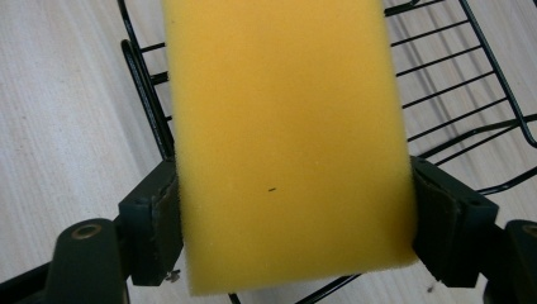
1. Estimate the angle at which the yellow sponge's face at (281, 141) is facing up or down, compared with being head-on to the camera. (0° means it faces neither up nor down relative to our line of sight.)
6° up
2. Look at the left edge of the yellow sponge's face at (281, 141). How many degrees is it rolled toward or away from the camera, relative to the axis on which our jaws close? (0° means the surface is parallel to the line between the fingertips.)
2° toward
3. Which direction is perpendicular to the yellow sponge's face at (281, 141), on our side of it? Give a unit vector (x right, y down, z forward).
x=0.05, y=-0.06, z=-1.00
